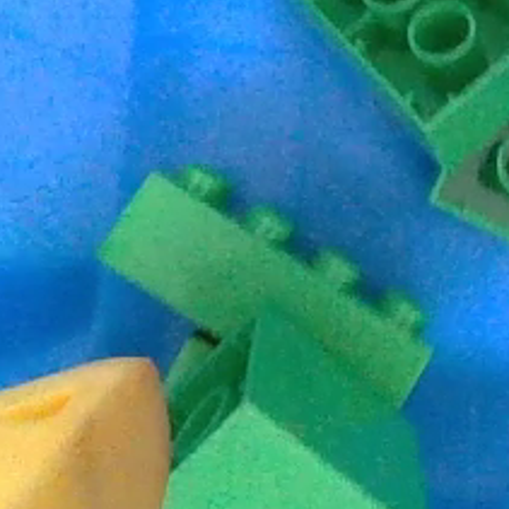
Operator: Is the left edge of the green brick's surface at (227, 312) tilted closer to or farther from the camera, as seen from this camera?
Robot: Farther from the camera
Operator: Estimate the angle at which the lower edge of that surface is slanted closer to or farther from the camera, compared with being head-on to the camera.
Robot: 7 degrees farther from the camera
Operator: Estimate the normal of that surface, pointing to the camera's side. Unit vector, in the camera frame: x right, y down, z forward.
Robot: x=-0.12, y=0.07, z=-0.99
